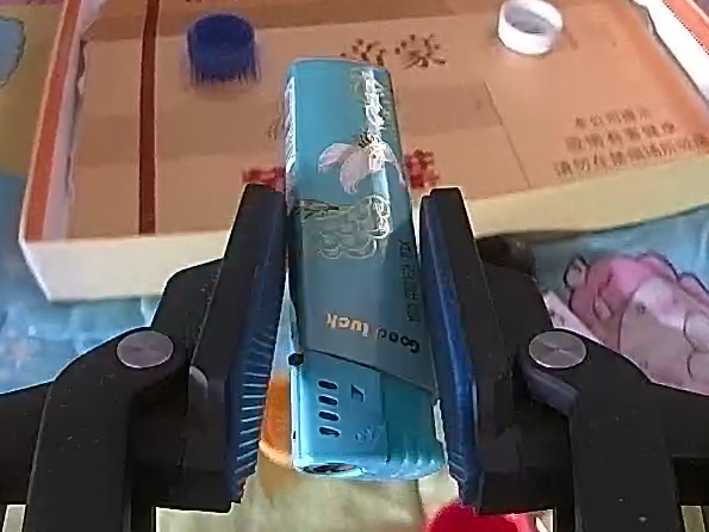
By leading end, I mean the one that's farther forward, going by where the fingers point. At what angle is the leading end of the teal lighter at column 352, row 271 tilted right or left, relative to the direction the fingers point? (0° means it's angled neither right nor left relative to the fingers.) left by 4°
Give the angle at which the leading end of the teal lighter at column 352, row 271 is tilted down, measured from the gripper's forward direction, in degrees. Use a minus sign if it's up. -33
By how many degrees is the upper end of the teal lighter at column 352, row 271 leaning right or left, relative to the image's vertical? left by 3°
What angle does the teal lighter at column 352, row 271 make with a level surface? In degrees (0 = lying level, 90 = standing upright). 13°
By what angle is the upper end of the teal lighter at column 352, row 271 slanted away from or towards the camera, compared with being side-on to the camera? away from the camera by 24°
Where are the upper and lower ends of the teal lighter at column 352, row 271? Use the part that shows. column 340, row 57 and column 365, row 484
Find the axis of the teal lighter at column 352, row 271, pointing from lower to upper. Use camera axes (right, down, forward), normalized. [-0.06, -0.92, 0.38]
